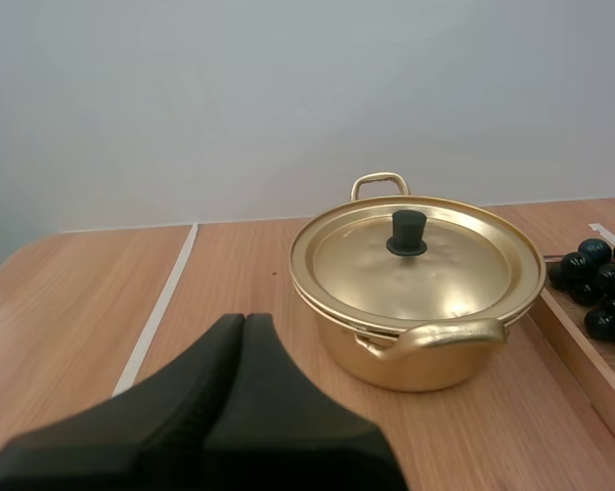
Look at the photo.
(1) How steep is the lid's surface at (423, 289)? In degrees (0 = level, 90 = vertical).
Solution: 2 deg.
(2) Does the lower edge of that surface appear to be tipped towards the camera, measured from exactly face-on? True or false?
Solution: True.
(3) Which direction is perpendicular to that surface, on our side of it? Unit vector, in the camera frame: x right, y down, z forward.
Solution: x=-0.03, y=-0.84, z=-0.54
